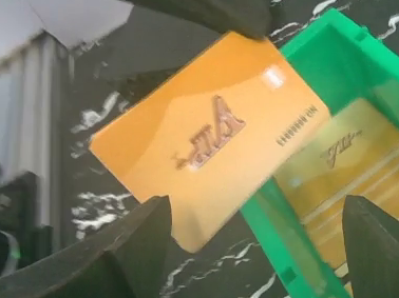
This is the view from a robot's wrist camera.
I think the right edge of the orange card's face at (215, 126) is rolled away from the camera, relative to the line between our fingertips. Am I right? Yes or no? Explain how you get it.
Normal (right, down, forward): x=0.21, y=-0.26, z=-0.94
Line between the fingertips: x=0.99, y=-0.01, z=-0.12
Result: yes
